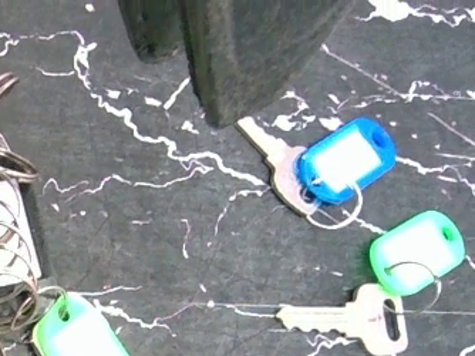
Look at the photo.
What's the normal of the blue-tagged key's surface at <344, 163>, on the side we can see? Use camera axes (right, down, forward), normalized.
(0.66, -0.42, -0.62)
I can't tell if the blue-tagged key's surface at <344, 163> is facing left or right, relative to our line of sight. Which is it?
right
